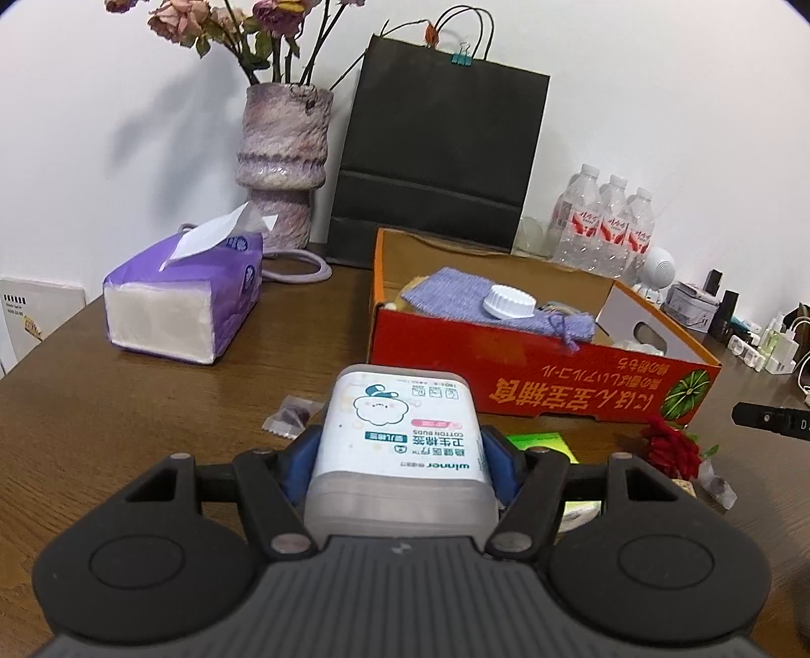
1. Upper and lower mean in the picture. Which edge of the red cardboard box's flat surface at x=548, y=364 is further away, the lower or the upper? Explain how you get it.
Normal (right, down, forward): x=0.04, y=0.50, z=-0.87
Result: lower
